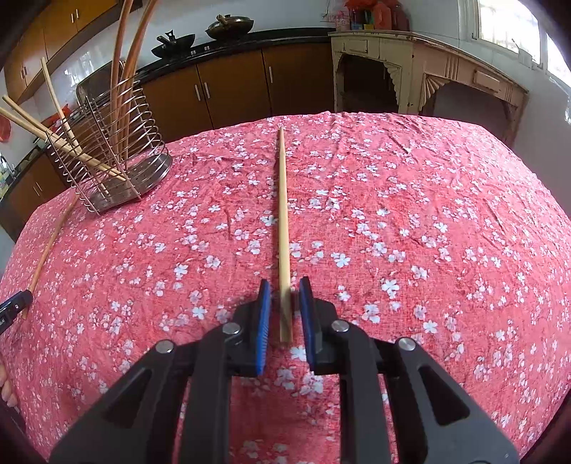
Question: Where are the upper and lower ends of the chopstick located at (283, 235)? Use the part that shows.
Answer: (281, 127) and (285, 342)

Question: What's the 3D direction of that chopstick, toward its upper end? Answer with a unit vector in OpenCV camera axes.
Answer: [-0.02, -0.76, 0.65]

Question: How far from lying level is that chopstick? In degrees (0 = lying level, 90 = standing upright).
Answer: 0 degrees

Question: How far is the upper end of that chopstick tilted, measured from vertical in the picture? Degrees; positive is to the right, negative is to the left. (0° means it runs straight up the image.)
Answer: -1

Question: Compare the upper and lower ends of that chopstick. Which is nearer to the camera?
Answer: The lower end

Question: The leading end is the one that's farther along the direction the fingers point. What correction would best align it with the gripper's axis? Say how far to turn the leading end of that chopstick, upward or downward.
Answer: Turn it 35 degrees downward

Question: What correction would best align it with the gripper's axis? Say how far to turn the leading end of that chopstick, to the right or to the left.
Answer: Turn it 1 degree to the right

